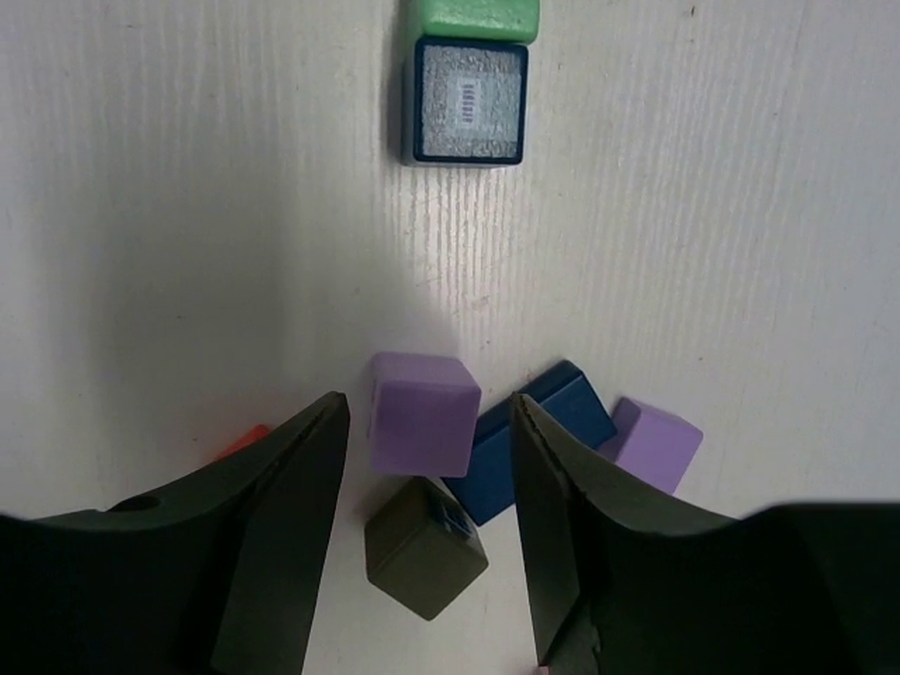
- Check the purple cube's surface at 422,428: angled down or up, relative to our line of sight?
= Down
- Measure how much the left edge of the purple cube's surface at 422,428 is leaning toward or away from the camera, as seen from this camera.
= 8 deg toward the camera
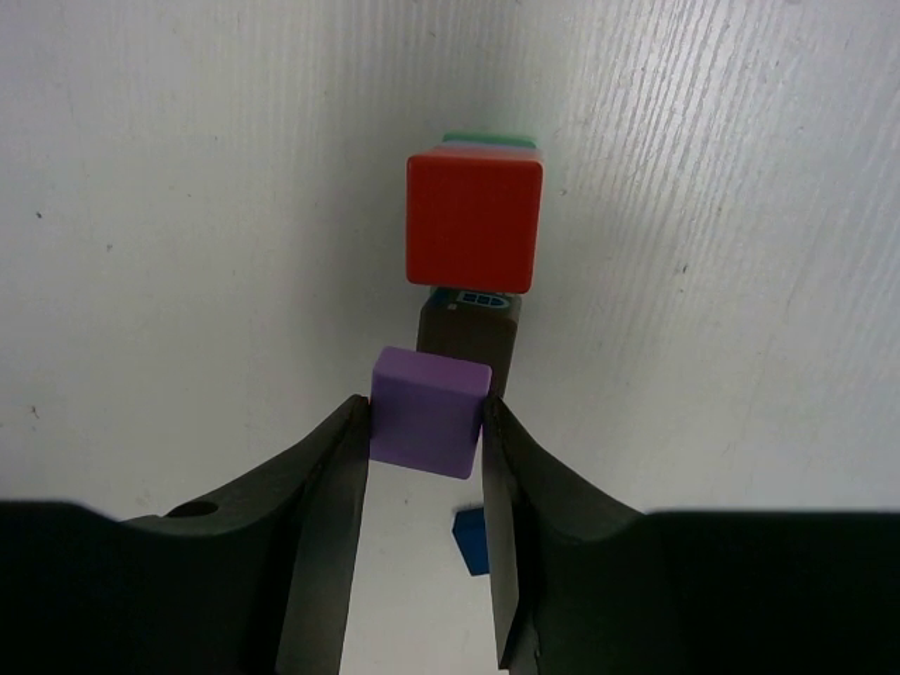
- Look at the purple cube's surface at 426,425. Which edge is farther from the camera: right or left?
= The left edge
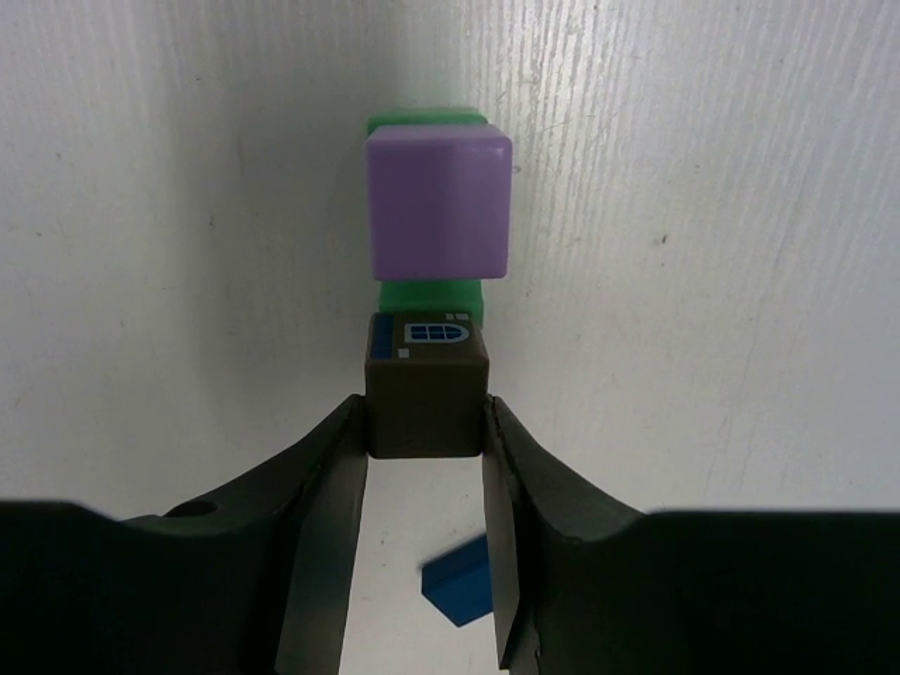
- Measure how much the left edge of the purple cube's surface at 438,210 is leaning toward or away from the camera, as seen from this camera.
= 1 deg toward the camera
